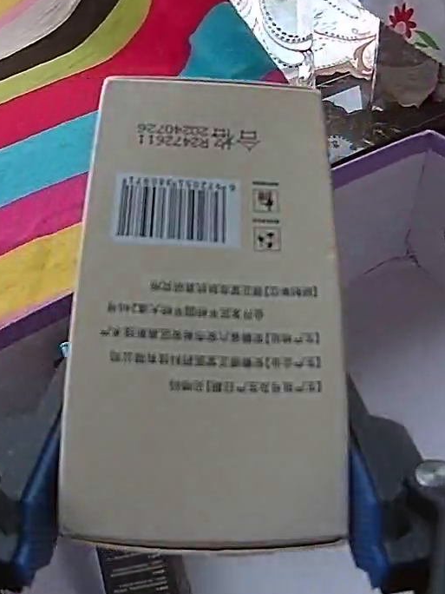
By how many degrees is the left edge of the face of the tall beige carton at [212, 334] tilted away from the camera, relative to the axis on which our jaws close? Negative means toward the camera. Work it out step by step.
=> Normal (right, down, forward): [0.09, -0.31, -0.95]
Line between the fingertips: [1.00, 0.00, 0.04]
Result: -3
